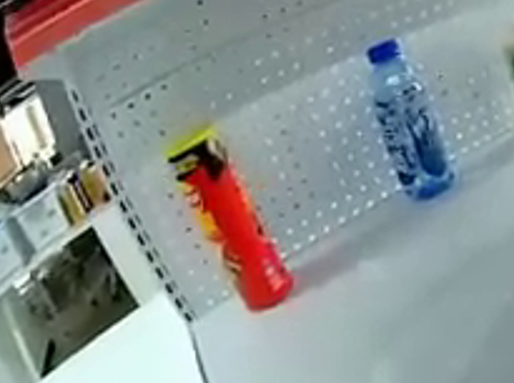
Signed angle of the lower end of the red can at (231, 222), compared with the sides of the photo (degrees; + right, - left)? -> 28
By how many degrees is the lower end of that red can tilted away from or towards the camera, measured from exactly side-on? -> 18° away.
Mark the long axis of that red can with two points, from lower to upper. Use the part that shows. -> (278, 303) and (190, 138)
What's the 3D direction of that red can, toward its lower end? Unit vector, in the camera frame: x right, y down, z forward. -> x=0.45, y=0.85, z=0.27
